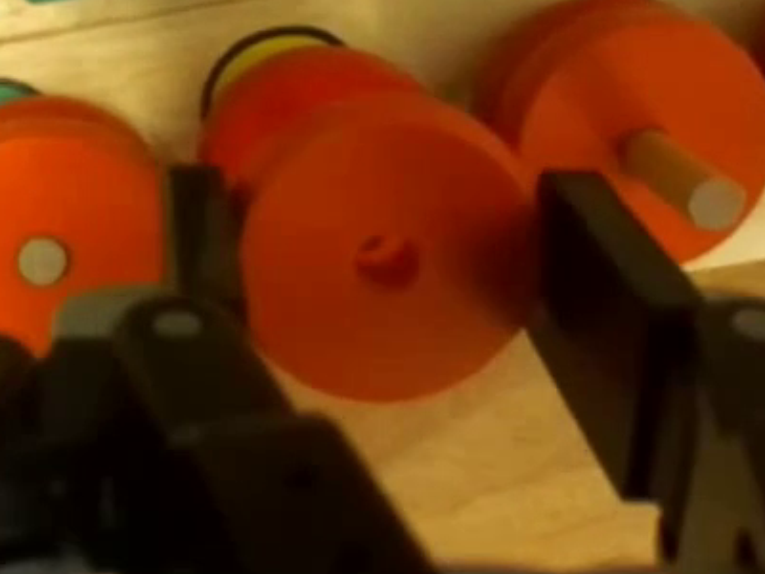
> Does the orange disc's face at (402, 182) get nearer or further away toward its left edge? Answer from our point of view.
Nearer
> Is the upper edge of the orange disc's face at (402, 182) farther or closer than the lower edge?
Closer
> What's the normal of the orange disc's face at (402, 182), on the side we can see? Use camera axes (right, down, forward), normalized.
[0.14, 0.28, -0.95]
